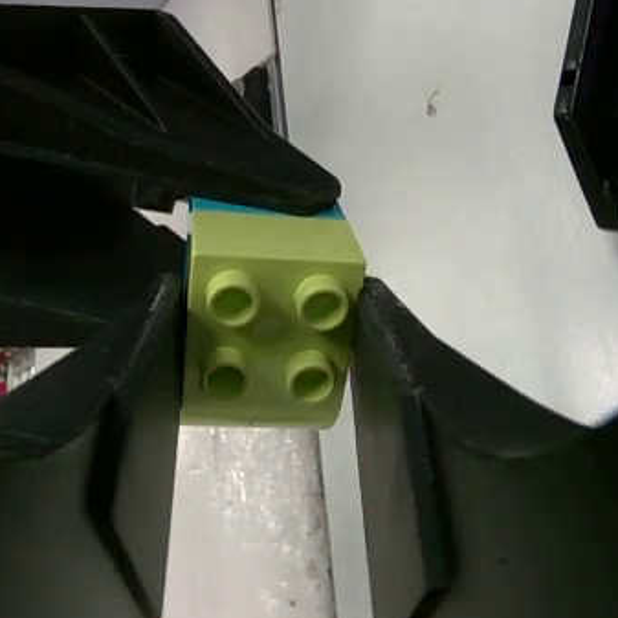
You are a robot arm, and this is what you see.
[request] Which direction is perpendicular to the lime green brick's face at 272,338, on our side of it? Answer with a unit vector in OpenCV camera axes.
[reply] (0.09, 0.46, -0.88)
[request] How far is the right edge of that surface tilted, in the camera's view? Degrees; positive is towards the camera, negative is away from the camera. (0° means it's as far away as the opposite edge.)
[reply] -3
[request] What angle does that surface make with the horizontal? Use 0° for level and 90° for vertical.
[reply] 64 degrees
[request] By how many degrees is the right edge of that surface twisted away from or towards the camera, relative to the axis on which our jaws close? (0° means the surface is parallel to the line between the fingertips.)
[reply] away by 3 degrees
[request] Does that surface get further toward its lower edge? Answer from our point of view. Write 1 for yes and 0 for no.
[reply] 1
